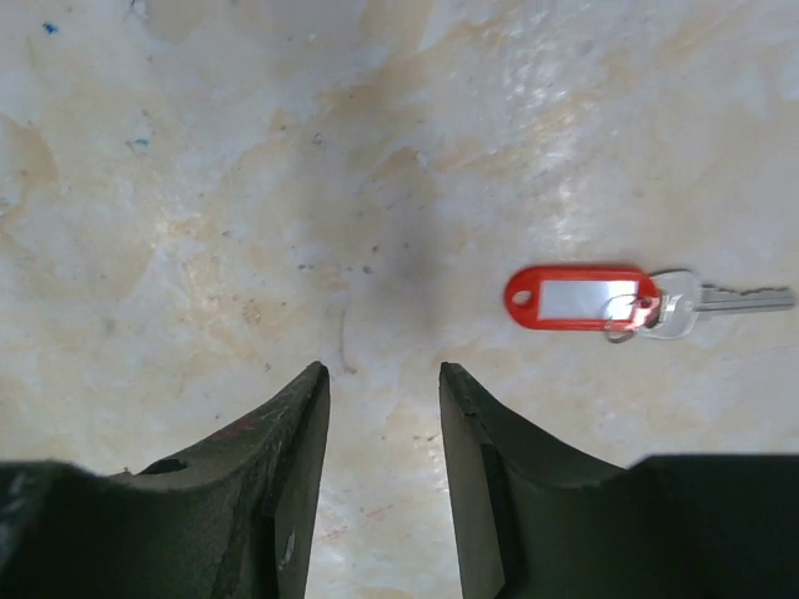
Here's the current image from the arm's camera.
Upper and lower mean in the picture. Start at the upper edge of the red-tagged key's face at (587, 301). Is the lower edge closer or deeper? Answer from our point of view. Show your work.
Normal (right, down, forward): x=-0.04, y=0.48, z=-0.88
Result: Deeper
